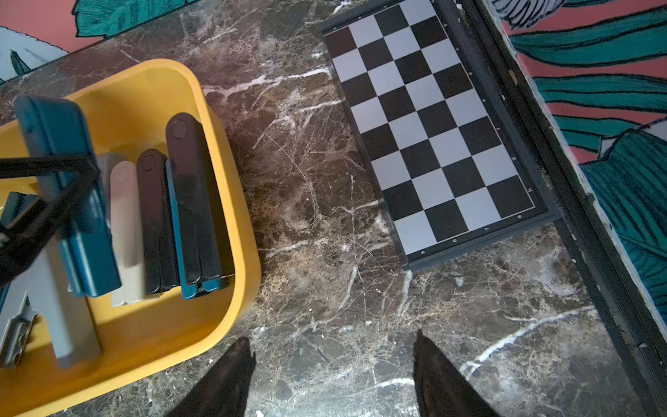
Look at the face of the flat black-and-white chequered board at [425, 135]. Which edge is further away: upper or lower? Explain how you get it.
Normal (right, down, forward): (-0.10, -0.20, -0.97)
Result: Upper
